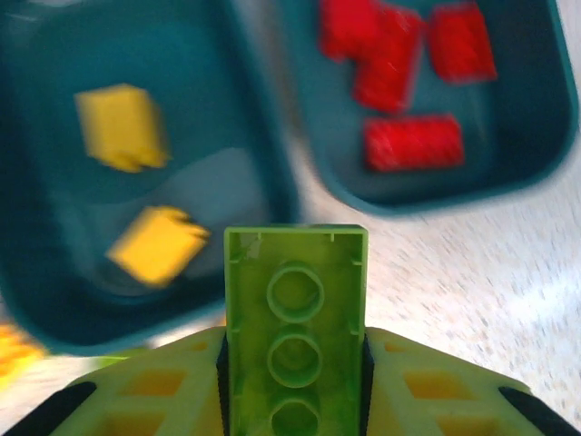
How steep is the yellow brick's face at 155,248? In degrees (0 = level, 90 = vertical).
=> 1 deg.
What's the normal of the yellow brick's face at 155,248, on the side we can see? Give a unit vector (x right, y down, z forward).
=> x=0.08, y=-0.07, z=-0.99
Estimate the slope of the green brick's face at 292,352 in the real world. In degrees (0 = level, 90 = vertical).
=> 10 deg.
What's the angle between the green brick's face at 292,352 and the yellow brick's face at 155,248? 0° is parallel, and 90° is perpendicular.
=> 10 deg.
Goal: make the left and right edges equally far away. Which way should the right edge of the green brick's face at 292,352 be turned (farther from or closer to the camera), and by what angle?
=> Turn it 3 deg farther from the camera.
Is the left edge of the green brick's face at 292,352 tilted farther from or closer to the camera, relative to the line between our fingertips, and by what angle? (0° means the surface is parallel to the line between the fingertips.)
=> 2 deg farther.
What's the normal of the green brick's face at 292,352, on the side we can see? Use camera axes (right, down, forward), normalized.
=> x=-0.05, y=0.04, z=-1.00
